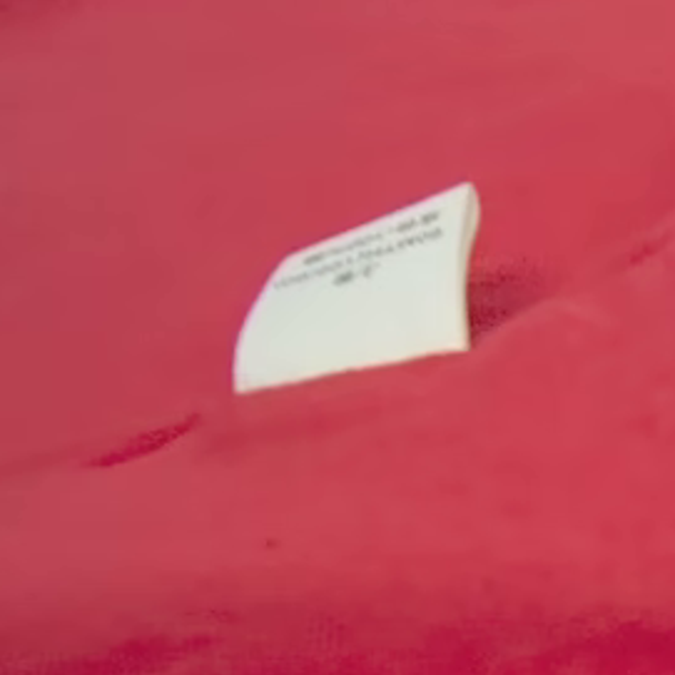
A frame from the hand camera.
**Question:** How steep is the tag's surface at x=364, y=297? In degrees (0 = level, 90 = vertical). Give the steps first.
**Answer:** Normal (right, down, forward): (-0.49, -0.67, -0.56)
Up: (-0.41, -0.72, -0.56)
Result: 5°

